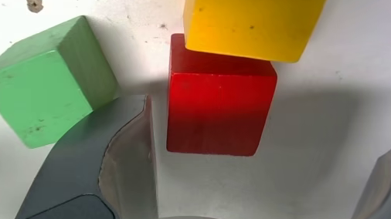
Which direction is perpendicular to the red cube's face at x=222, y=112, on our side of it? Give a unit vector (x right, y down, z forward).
x=0.06, y=0.53, z=-0.84
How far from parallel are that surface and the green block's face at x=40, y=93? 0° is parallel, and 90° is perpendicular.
2°
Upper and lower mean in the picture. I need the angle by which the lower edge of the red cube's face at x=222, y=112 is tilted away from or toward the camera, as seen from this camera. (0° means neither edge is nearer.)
33° away from the camera
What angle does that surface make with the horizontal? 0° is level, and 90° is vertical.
2°
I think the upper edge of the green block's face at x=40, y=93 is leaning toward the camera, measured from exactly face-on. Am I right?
yes
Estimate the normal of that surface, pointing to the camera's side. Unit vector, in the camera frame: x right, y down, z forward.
x=0.07, y=0.50, z=-0.86
